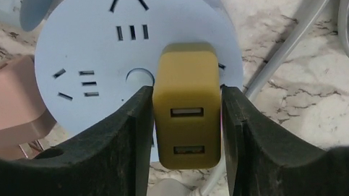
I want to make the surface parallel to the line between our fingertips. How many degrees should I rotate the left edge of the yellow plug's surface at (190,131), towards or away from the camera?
0°

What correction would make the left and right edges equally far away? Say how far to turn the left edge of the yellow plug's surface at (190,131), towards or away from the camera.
turn it 2° towards the camera

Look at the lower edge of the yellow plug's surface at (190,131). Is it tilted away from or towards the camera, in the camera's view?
away from the camera

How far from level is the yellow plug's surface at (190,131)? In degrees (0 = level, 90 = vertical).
2°

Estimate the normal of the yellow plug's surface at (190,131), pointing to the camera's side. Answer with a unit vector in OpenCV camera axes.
x=-0.07, y=0.49, z=-0.87

